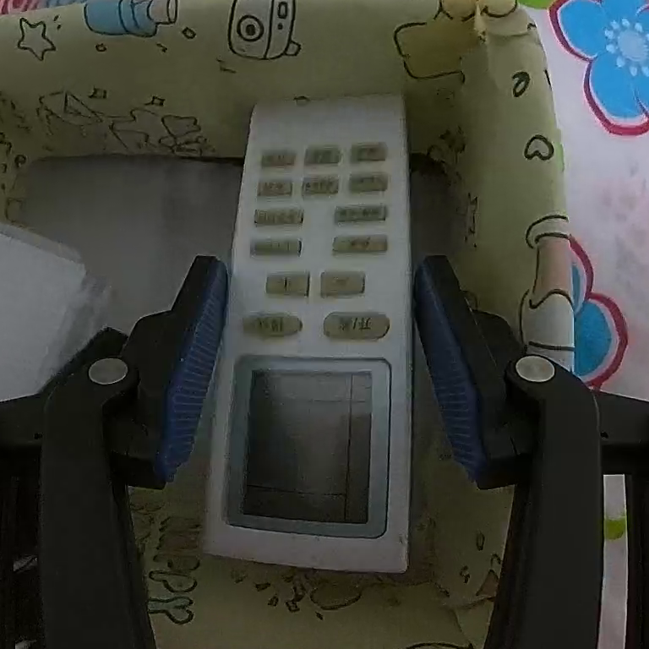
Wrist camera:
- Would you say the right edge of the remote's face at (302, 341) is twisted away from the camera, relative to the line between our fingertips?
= no
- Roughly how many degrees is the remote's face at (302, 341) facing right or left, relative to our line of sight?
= left by 14 degrees
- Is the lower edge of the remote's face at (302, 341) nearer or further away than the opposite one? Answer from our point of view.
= nearer
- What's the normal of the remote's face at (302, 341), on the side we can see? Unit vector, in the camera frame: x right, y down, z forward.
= (-0.19, -0.20, -0.96)
